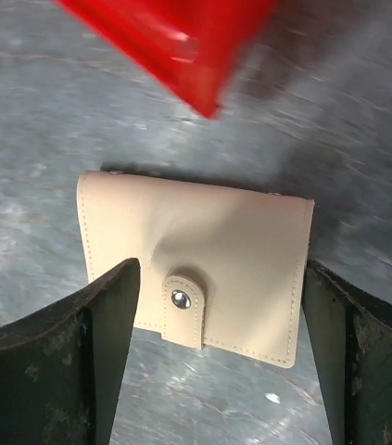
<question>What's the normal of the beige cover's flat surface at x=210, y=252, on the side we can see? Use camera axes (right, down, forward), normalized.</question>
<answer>x=-0.38, y=0.31, z=-0.87</answer>
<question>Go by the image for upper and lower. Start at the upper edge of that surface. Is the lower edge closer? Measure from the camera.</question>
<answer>No</answer>
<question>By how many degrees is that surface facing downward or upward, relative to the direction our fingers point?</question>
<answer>31° up</answer>
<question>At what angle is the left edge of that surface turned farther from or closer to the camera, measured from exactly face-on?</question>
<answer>22° farther</answer>
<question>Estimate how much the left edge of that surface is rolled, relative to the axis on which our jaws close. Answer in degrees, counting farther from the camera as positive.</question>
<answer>19</answer>
